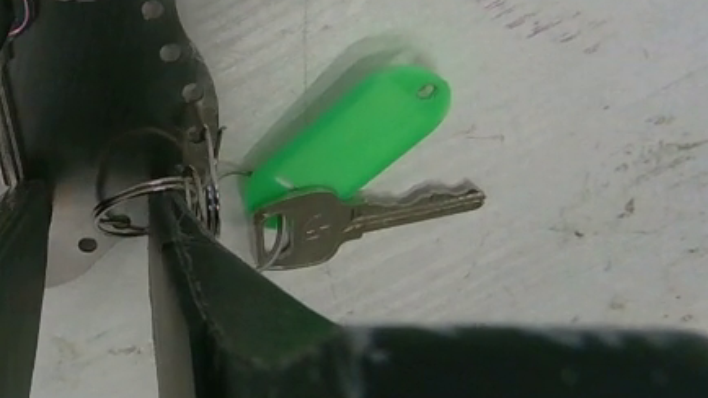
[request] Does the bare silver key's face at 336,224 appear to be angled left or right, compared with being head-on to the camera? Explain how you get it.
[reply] Normal (right, down, forward): [0.35, 0.66, -0.66]
Result: Right.
